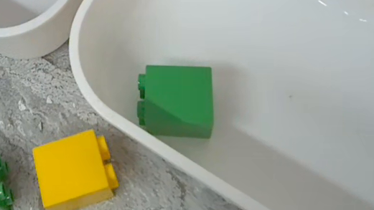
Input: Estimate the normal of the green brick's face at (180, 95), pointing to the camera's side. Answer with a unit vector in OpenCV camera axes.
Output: (0.03, -0.27, -0.96)
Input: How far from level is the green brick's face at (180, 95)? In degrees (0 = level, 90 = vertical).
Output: 3°.
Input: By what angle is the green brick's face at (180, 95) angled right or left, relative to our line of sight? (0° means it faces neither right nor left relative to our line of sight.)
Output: Right by 1°.
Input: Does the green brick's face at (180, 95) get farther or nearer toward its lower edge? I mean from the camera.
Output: Nearer.
